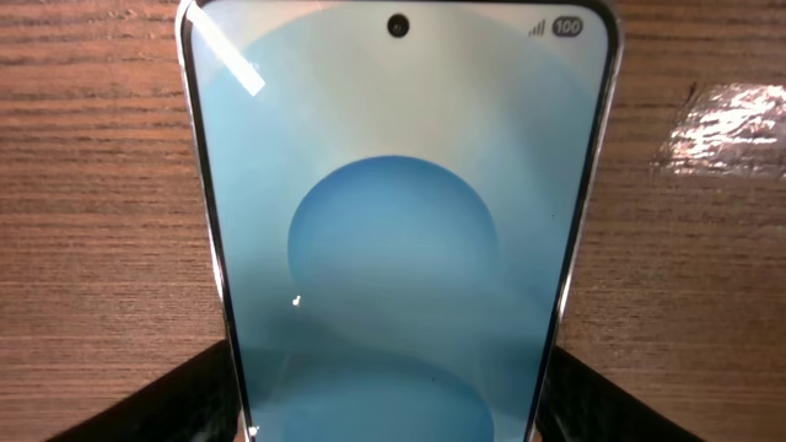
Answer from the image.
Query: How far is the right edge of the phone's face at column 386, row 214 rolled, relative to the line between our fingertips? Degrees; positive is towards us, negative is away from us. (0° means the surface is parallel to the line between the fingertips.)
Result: -1
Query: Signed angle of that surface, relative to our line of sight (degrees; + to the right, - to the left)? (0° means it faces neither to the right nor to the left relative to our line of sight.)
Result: -1
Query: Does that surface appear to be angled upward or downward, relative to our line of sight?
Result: Down
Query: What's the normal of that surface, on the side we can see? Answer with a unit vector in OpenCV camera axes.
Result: x=0.01, y=0.34, z=-0.94
